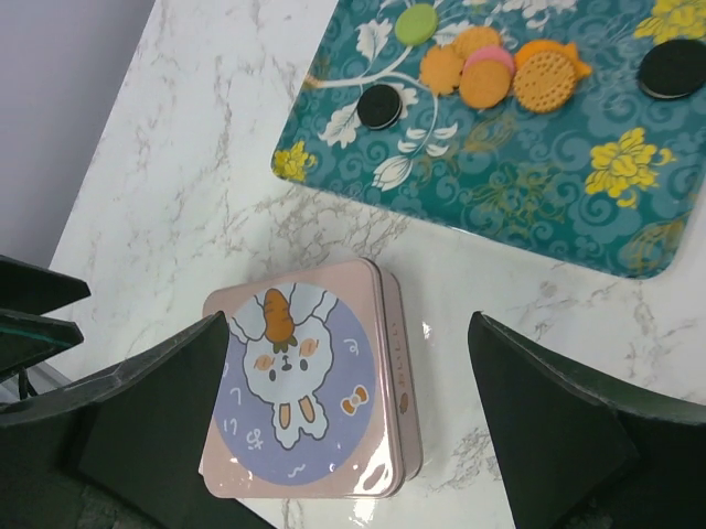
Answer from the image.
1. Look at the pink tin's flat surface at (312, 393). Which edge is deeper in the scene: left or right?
The left edge
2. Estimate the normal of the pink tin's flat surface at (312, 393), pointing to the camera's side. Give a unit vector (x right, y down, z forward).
[-0.43, -0.22, -0.88]
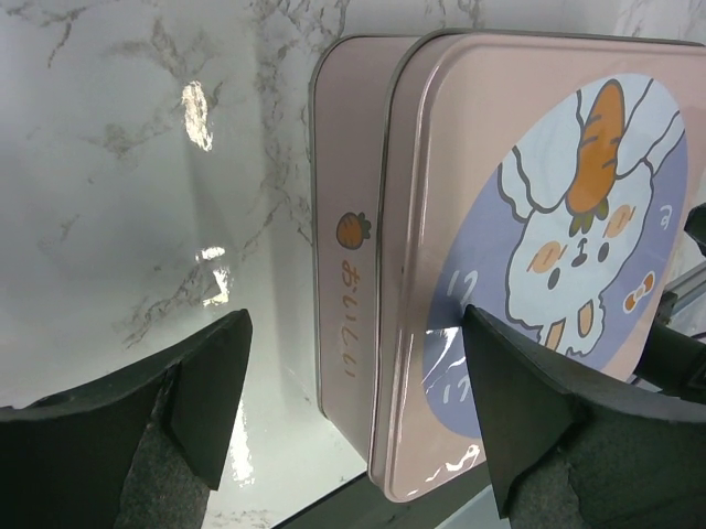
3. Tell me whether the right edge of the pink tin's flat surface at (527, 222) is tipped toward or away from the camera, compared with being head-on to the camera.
Away from the camera
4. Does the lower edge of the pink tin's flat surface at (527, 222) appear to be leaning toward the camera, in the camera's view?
No
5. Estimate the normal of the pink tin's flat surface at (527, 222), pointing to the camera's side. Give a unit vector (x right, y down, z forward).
[0.51, 0.38, -0.77]
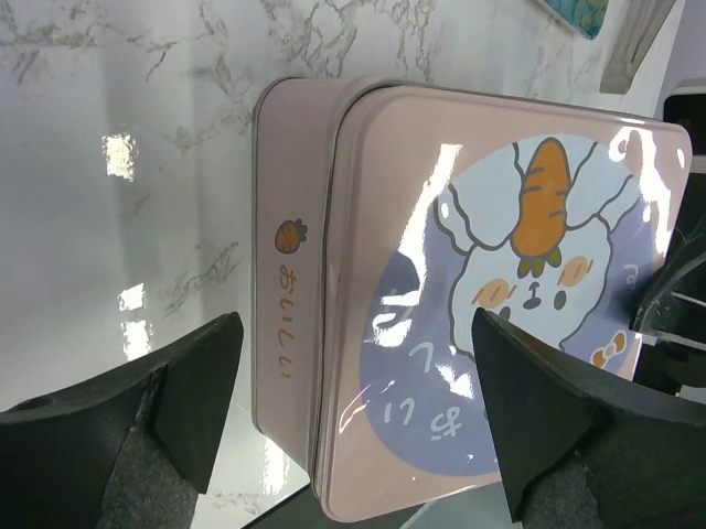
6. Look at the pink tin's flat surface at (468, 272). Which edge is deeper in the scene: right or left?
The right edge
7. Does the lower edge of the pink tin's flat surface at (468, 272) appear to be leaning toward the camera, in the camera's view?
No
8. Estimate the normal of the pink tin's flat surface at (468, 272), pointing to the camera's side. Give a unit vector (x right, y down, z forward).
[0.45, 0.30, -0.84]
